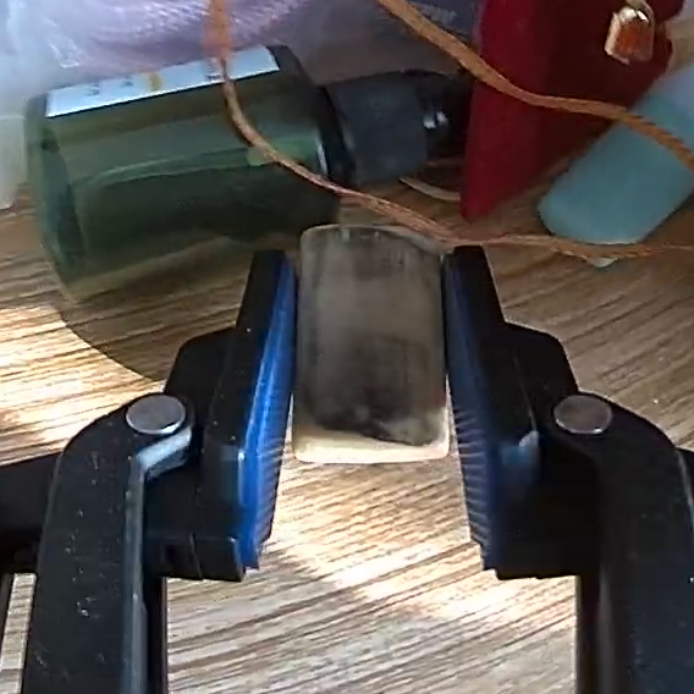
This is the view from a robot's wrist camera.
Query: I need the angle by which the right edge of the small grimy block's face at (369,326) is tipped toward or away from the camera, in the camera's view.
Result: 0°
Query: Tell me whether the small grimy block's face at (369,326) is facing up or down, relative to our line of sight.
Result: up
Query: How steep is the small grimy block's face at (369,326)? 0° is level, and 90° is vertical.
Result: 6°
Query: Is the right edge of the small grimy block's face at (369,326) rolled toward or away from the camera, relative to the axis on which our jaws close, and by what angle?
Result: toward the camera by 1°
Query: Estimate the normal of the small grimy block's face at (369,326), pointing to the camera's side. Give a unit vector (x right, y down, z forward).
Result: x=-0.03, y=-0.31, z=-0.95
